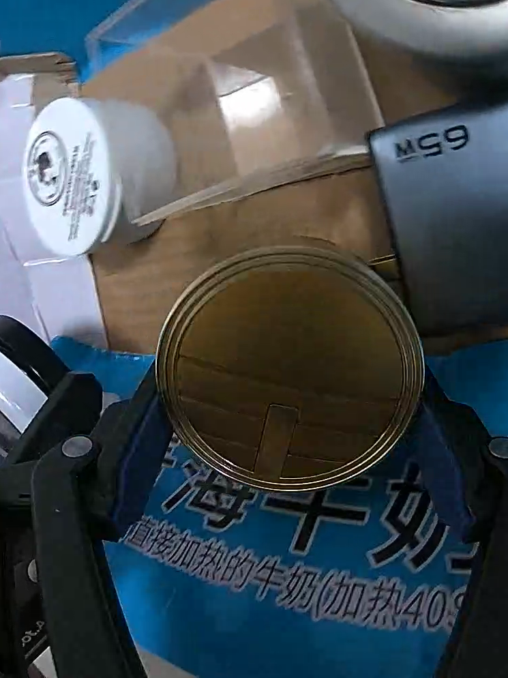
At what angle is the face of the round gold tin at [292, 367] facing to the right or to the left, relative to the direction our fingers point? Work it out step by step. Normal (right, down, forward): x=-0.18, y=0.24, z=-0.95
Fingers: x=0.07, y=-0.44, z=0.89
Result: 6 degrees left
